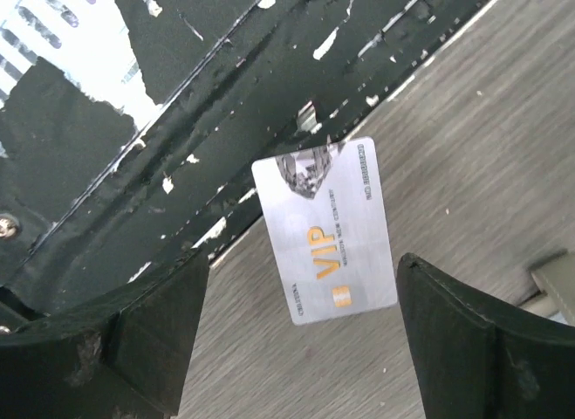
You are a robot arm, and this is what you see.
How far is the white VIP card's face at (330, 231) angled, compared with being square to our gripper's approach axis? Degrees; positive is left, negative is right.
-3
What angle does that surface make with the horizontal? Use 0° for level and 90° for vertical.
1 degree
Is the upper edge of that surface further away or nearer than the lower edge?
nearer
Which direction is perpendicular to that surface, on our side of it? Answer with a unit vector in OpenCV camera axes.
x=-0.01, y=0.31, z=-0.95
